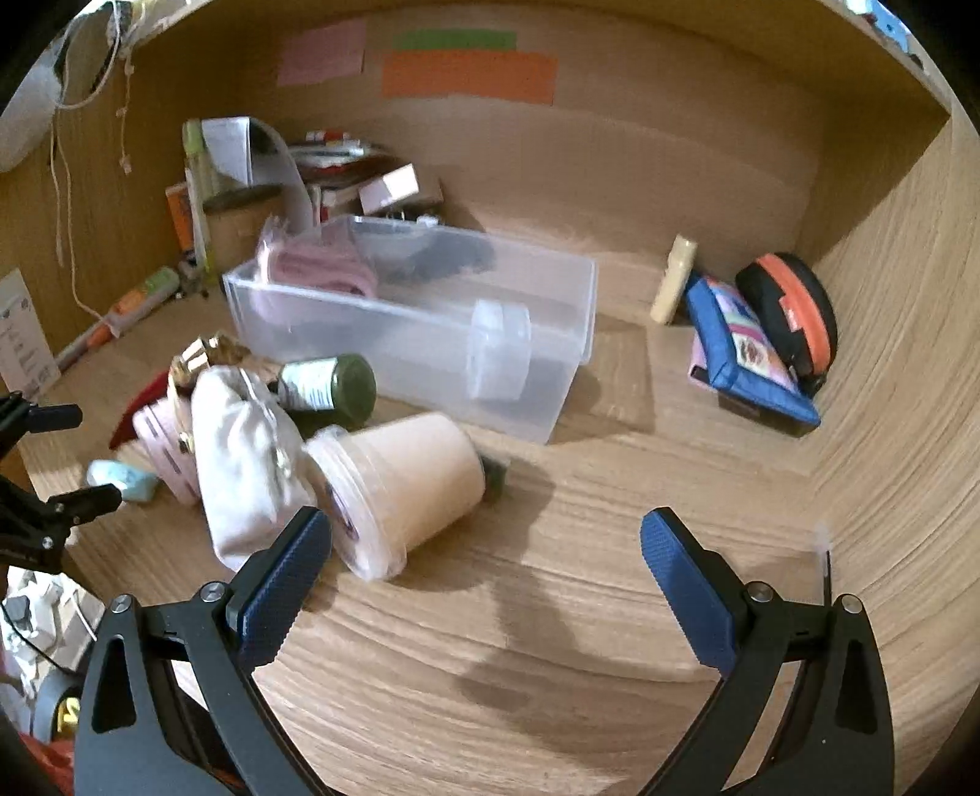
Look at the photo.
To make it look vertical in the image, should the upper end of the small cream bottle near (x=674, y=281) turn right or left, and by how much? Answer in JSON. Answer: {"turn": "left", "degrees": 19}
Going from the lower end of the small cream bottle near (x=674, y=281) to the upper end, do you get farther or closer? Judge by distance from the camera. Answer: closer
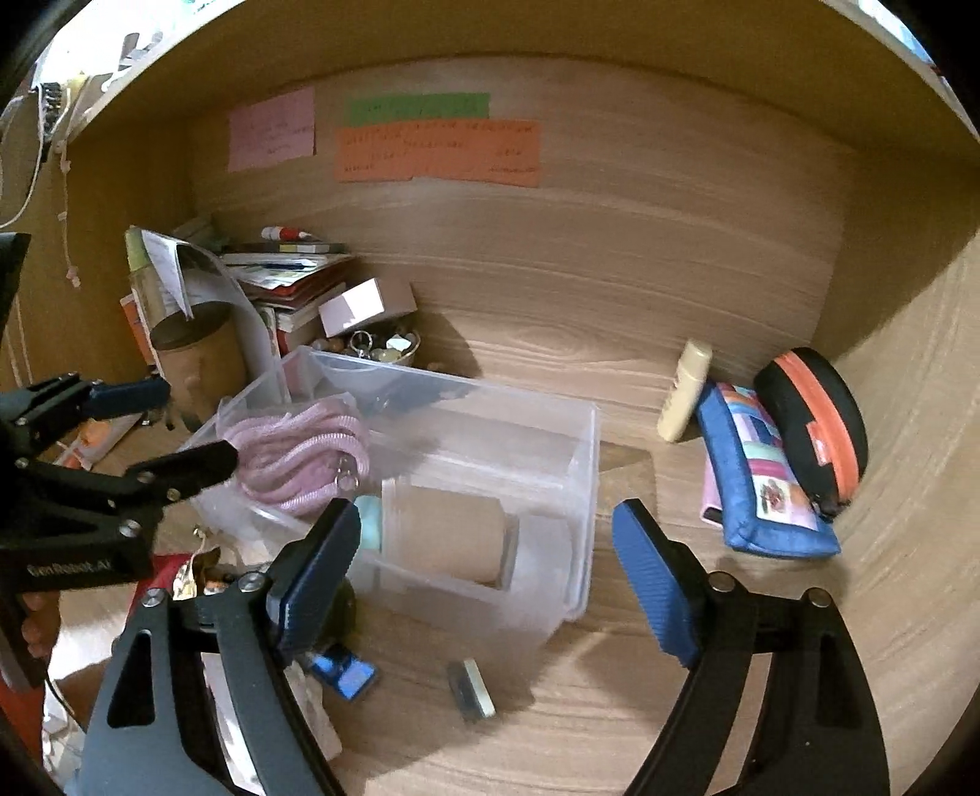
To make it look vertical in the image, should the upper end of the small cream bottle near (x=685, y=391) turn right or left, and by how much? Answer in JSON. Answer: {"turn": "left", "degrees": 20}
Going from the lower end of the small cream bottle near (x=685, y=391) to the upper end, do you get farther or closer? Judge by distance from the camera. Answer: closer
